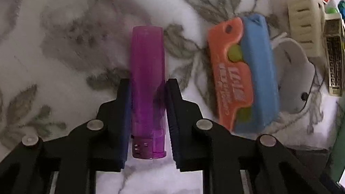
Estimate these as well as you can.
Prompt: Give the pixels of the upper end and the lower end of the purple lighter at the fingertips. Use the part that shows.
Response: <148, 26> and <146, 158>

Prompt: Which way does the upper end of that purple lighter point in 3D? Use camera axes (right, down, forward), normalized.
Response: [0.00, -1.00, -0.04]

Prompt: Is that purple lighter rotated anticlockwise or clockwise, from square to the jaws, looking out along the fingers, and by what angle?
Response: clockwise by 1°

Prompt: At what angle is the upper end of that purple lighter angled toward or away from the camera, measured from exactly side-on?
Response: toward by 2°

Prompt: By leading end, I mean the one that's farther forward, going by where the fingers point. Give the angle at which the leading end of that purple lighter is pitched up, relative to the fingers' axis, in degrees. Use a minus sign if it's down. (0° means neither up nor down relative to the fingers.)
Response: 59

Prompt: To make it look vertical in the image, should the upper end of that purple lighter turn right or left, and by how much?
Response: turn it left by 1°

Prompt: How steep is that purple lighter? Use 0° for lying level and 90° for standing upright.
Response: 3°

